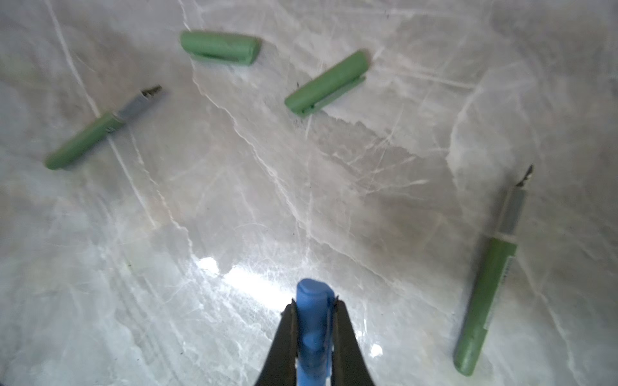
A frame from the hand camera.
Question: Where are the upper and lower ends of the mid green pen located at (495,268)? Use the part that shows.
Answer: (527,164) and (462,374)

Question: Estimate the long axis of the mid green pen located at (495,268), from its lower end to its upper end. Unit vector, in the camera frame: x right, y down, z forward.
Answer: x=0.29, y=-0.96, z=-0.03

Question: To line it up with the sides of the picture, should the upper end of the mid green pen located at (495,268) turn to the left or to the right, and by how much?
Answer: turn it to the left by 17°

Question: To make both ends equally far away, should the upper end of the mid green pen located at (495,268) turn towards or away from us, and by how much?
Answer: turn it away from us by 5°

